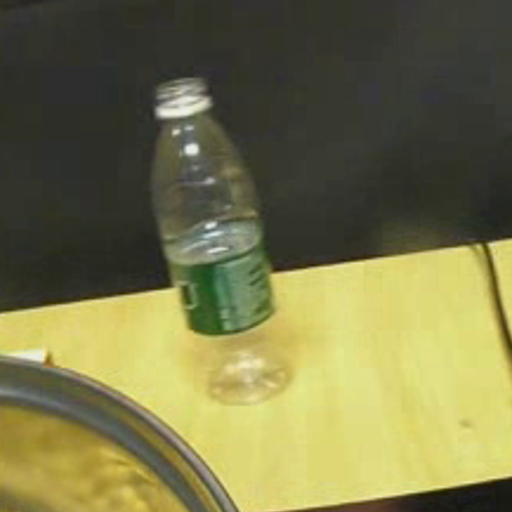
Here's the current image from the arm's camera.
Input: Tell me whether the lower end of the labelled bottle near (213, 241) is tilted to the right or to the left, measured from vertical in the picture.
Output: right
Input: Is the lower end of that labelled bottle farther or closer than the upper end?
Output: farther
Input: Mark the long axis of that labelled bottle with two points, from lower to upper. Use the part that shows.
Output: (252, 402) and (179, 79)
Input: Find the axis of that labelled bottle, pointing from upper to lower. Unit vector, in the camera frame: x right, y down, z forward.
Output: (0.18, 0.94, 0.29)
